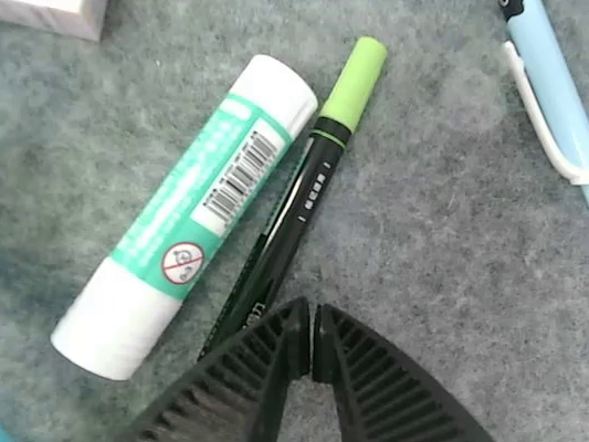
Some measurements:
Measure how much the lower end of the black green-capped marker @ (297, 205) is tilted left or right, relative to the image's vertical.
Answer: Left by 26°.
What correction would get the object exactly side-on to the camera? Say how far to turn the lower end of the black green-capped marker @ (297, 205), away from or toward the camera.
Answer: Turn it away from the camera by 6°.
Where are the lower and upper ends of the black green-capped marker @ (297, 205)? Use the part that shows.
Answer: (217, 367) and (378, 41)
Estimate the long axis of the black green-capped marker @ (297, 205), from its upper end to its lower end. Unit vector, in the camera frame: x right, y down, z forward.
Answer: x=-0.44, y=0.89, z=-0.07
